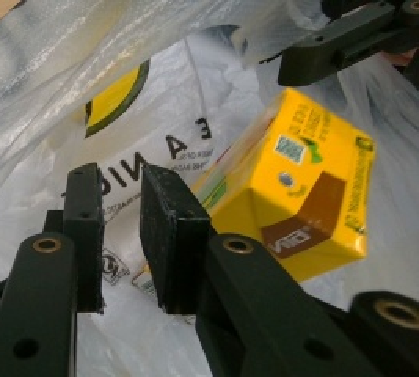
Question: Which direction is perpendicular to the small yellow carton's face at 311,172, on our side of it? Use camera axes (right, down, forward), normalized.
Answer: [0.44, -0.51, -0.73]

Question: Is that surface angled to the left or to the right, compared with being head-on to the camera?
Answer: To the right.

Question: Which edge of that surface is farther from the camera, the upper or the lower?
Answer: The upper edge.

